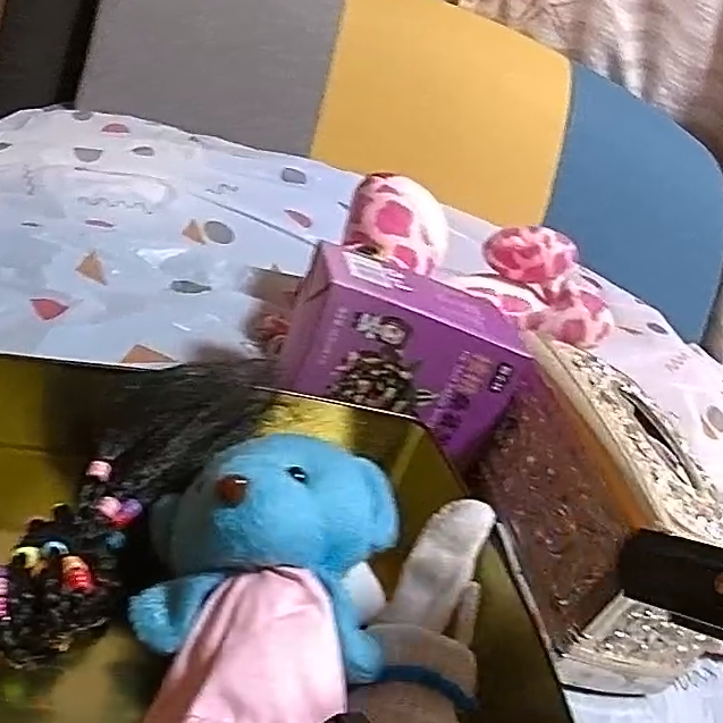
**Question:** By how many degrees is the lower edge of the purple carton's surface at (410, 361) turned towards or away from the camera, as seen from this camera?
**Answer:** Away by 28 degrees.

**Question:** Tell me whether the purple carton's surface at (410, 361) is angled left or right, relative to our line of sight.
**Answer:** Right.

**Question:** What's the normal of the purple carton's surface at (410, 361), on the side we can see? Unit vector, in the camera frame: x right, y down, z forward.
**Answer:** x=0.15, y=0.45, z=-0.88

